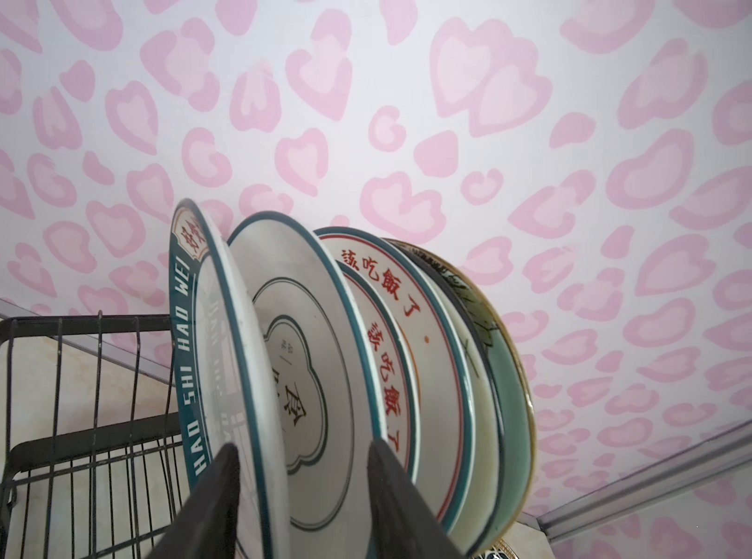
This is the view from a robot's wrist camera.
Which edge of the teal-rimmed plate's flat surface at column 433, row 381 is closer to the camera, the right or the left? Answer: the right edge
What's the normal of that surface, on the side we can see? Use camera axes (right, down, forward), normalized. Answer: [-0.61, -0.08, -0.79]
